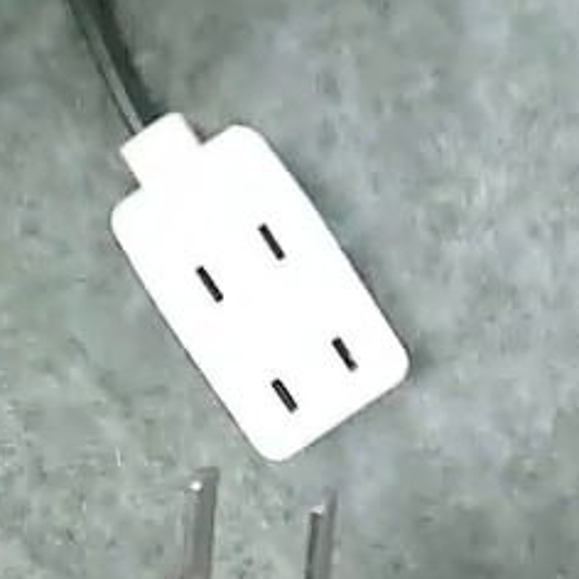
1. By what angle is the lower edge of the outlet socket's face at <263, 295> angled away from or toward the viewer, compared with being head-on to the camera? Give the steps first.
Normal (right, down, forward): [0.08, 0.10, -0.99]
Result: 6 deg away from the viewer.
